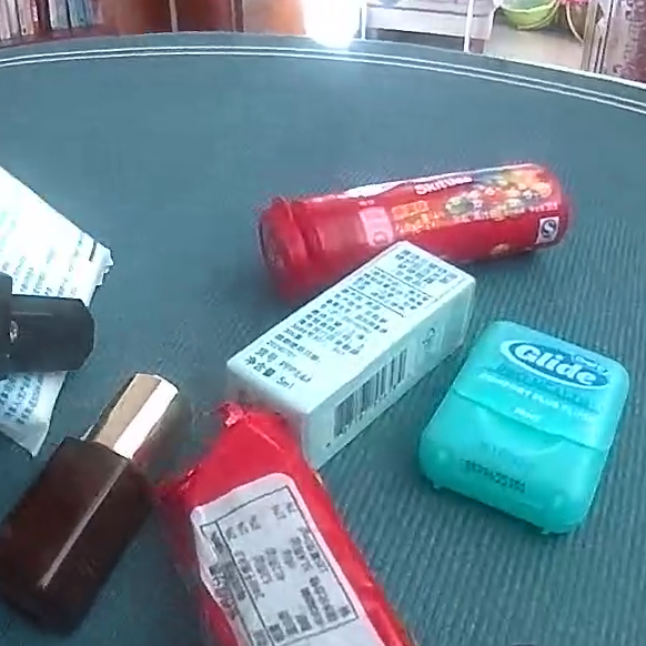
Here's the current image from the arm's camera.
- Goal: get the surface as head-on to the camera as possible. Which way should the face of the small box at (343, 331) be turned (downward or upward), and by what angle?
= turn it down by 48 deg
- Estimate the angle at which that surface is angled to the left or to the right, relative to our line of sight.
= right by 1 deg
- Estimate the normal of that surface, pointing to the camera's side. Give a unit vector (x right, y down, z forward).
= x=-0.01, y=-0.75, z=-0.66
